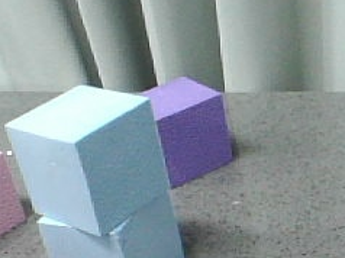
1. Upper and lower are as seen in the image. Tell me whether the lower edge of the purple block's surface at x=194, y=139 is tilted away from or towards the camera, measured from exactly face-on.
away
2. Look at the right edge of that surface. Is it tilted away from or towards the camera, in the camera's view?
away
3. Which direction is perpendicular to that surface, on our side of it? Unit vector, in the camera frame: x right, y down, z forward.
[0.49, 0.27, -0.83]
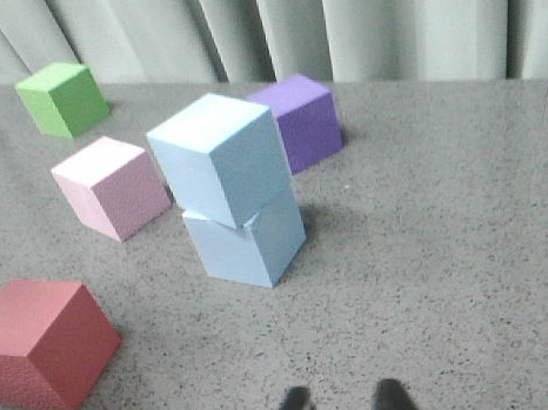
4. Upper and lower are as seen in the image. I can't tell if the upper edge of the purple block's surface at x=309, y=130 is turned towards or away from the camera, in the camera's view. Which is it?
towards
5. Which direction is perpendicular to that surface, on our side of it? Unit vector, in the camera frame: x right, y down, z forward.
[0.49, 0.39, -0.78]
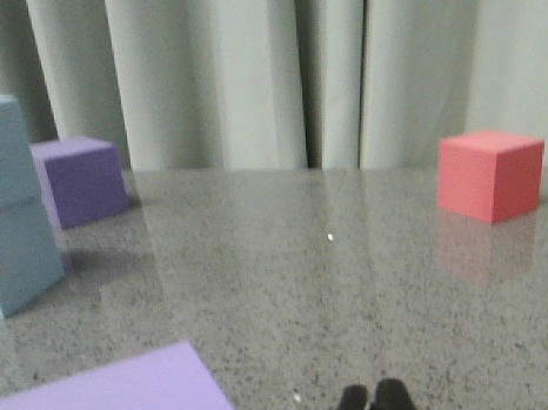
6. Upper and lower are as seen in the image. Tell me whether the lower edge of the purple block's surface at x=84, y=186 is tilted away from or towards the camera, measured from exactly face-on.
away
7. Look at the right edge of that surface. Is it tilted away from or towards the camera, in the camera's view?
away
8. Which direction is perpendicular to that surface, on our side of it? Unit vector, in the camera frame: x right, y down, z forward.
[0.67, 0.17, -0.72]
